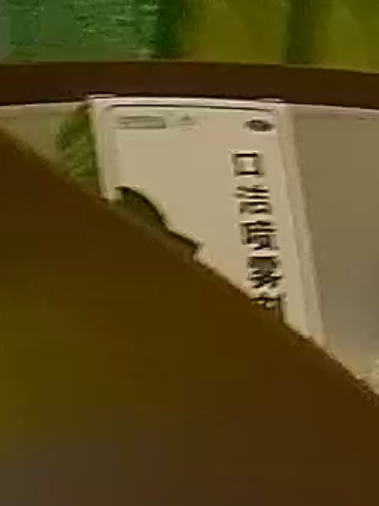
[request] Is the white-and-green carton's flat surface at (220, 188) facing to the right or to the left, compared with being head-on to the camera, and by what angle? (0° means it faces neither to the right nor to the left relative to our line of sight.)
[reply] 26 degrees right
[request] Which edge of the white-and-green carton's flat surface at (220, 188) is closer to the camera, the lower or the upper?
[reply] lower
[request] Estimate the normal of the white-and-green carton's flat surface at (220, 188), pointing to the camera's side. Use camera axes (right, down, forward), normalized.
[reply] [0.39, -0.21, -0.90]
